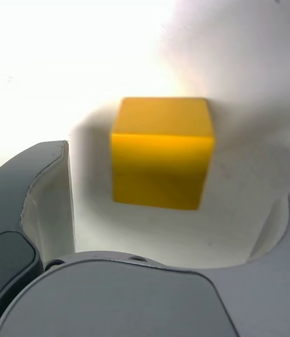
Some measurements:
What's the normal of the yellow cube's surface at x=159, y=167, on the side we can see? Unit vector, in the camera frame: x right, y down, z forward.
(-0.09, 0.54, -0.83)
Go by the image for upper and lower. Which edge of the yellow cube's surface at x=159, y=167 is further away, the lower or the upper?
lower
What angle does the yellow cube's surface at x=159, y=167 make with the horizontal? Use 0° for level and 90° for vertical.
4°
